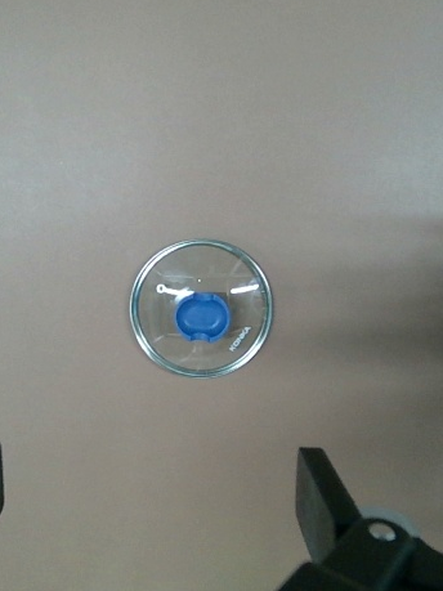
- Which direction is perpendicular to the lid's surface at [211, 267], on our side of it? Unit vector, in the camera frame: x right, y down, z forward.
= x=0.05, y=0.15, z=-0.99
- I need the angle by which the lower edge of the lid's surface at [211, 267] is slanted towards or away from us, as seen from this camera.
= Away from us by 5°
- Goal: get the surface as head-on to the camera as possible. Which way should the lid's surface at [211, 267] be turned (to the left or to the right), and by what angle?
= Turn it to the left by 2°
